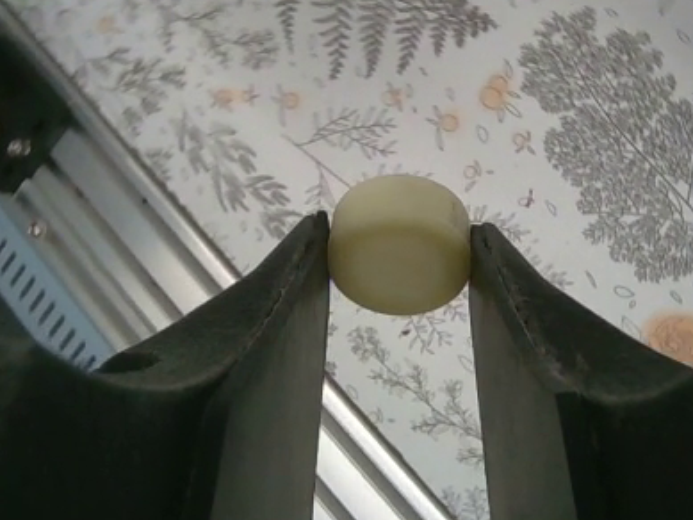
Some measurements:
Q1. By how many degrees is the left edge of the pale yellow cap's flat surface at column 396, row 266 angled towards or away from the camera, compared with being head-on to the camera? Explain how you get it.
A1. Normal (right, down, forward): x=-0.07, y=0.63, z=-0.77
Result: away by 1 deg

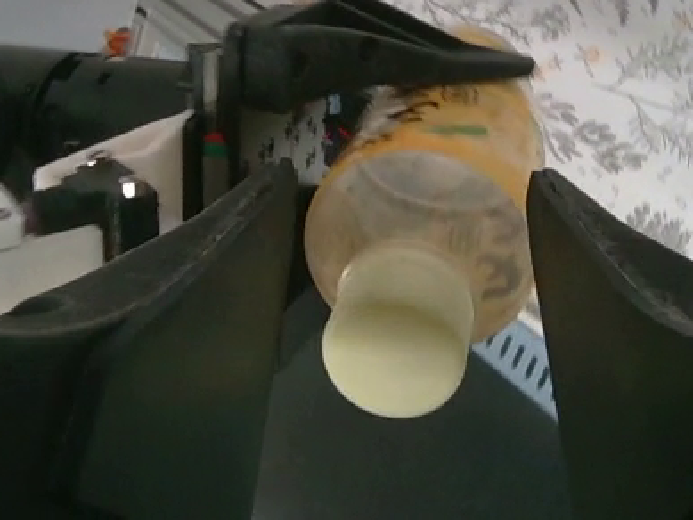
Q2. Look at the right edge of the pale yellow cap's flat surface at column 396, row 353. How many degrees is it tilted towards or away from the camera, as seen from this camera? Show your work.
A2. Normal (right, down, forward): x=-0.17, y=0.38, z=-0.91
Result: towards by 7 deg

